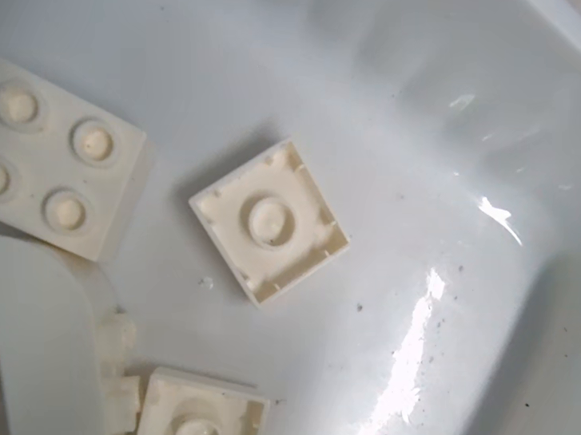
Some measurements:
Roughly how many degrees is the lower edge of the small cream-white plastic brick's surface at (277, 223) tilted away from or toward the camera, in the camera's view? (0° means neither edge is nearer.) away by 1 degree
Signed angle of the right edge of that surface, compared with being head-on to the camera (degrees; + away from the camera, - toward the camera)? 3
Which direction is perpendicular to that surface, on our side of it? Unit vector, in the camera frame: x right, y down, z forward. x=0.08, y=0.00, z=-1.00
